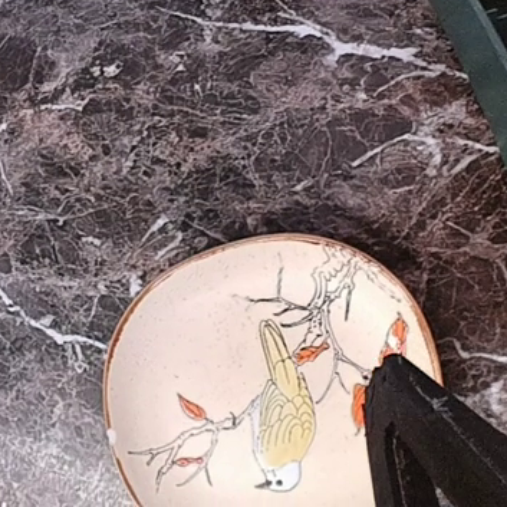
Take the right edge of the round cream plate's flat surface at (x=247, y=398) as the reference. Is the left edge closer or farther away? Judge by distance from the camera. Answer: Farther away.
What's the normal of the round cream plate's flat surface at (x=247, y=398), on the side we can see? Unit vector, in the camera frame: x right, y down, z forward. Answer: (-0.21, -0.10, -0.97)
